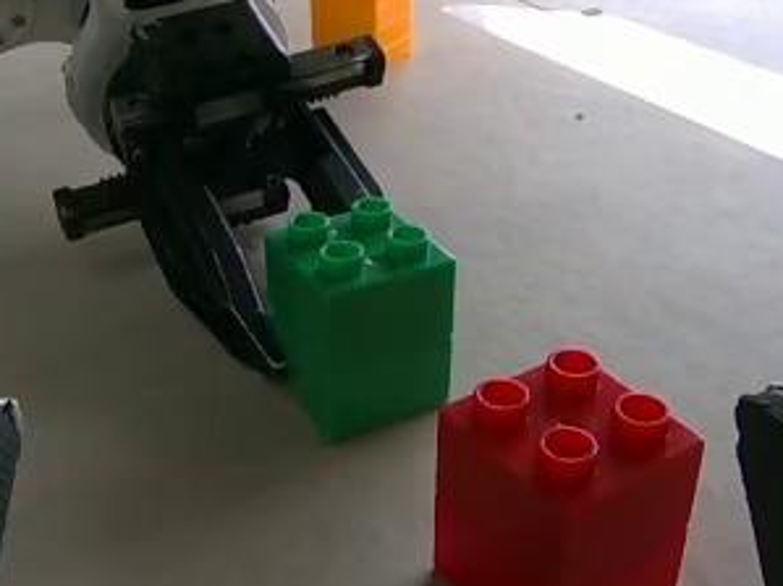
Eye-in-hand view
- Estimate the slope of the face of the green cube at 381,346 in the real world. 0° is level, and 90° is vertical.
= 88°
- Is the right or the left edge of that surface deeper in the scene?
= Right
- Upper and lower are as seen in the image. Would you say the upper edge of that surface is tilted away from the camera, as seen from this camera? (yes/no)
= No
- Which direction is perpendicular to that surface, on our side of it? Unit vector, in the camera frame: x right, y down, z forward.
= (0.46, 0.43, -0.78)
